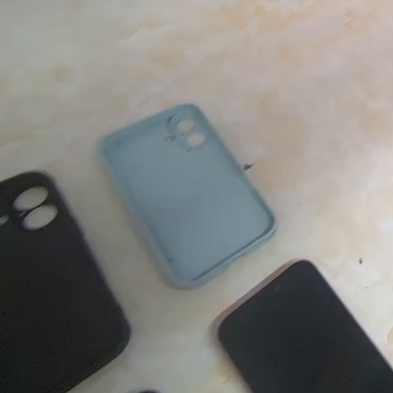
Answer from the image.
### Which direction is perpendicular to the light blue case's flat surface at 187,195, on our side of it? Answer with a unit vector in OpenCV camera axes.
x=-0.16, y=-0.49, z=-0.86

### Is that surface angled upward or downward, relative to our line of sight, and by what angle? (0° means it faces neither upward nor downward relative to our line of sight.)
upward by 30°

